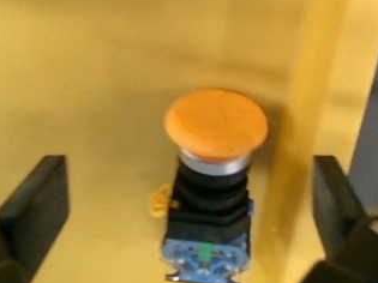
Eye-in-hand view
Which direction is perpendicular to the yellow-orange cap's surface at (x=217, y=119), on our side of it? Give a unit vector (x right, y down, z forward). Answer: (0.04, -0.65, -0.76)
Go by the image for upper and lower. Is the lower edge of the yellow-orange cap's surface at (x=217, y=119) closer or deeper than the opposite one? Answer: Closer.
